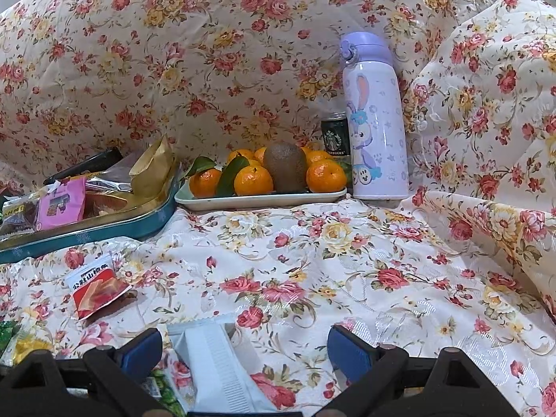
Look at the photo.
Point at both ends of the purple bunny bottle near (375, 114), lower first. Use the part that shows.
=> (380, 200) and (362, 31)
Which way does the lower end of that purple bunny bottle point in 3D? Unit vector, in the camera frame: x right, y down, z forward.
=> (0.04, 1.00, 0.08)
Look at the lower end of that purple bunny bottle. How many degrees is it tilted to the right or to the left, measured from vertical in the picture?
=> to the right by 6 degrees
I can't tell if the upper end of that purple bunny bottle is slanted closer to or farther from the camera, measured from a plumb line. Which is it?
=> farther from the camera
